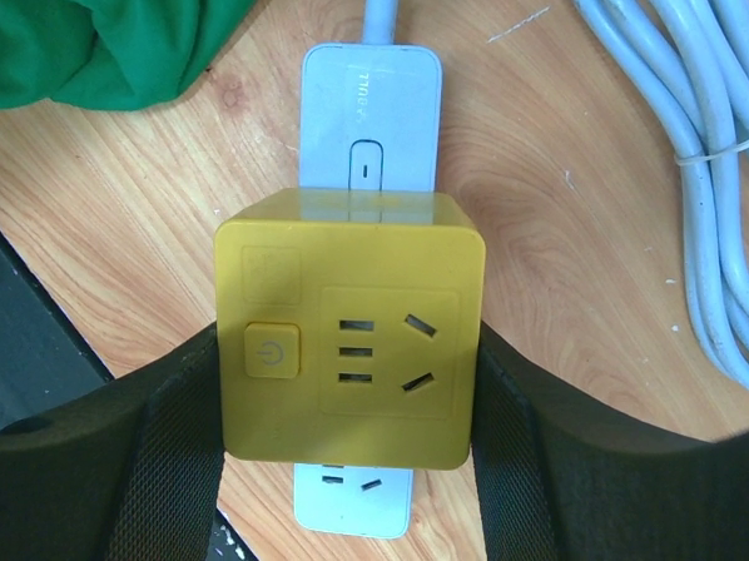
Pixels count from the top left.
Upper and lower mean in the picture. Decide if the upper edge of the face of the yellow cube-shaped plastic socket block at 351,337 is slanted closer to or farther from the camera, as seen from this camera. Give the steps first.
Normal (right, down, forward): x=-0.05, y=0.30, z=-0.95
Result: Closer to the camera.
